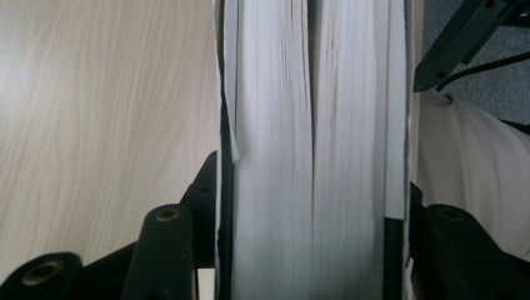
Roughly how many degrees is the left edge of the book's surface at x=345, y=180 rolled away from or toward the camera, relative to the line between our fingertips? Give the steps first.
Normal (right, down, forward): x=-0.06, y=-0.07, z=-1.00
Line between the fingertips: x=1.00, y=0.00, z=0.00
Result: 4° away
